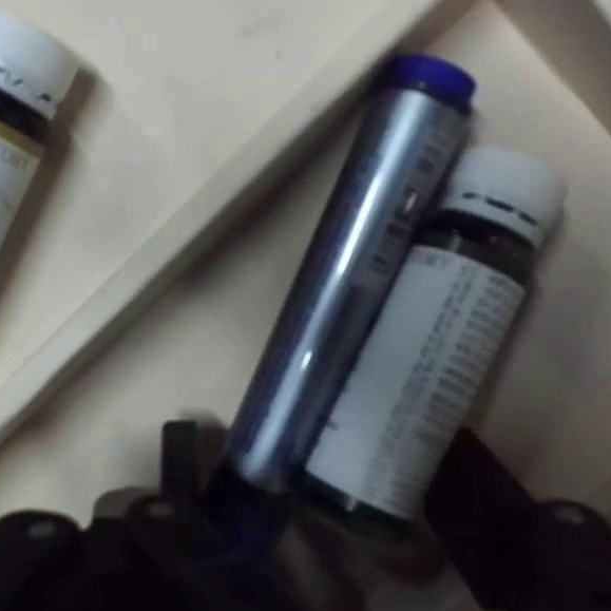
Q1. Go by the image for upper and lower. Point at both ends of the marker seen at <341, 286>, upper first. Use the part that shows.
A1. <447, 61> and <247, 487>

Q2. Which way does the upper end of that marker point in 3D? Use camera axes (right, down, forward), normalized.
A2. x=0.41, y=-0.91, z=0.00

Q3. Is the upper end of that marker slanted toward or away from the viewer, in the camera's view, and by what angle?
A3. away from the viewer by 2°

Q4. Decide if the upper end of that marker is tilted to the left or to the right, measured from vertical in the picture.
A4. to the right

